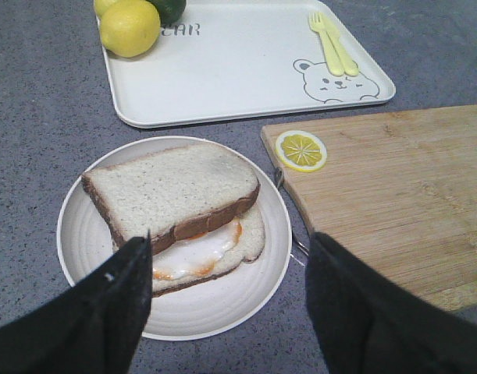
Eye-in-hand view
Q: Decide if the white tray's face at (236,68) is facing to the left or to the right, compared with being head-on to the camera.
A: to the right
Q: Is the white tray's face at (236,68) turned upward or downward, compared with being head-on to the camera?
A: upward
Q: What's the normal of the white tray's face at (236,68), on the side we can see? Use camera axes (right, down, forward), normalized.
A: [0.18, -0.58, -0.79]
